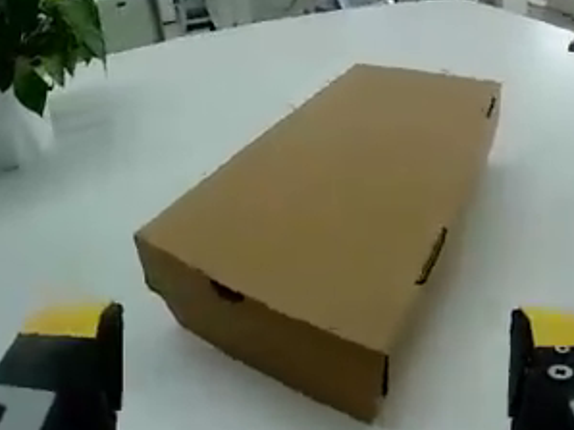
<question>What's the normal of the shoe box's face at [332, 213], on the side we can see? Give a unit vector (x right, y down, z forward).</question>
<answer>x=-0.13, y=-0.76, z=-0.63</answer>
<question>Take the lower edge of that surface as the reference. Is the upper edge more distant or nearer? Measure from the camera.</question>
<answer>More distant</answer>
